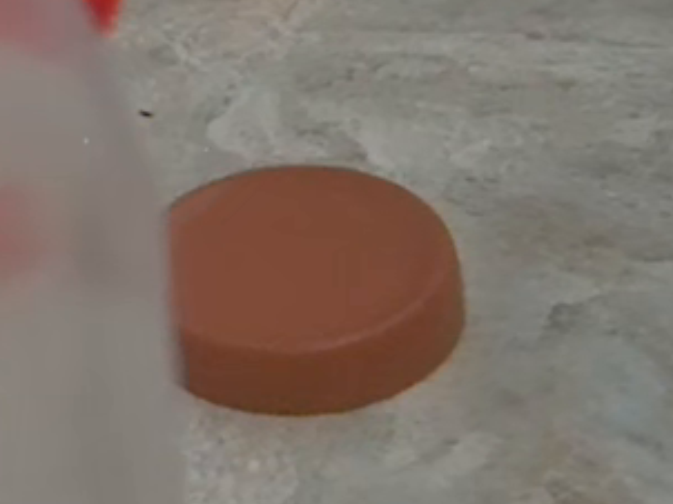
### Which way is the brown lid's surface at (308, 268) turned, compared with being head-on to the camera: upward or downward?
up

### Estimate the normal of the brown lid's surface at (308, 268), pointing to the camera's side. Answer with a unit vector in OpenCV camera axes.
x=-0.03, y=-0.75, z=-0.66

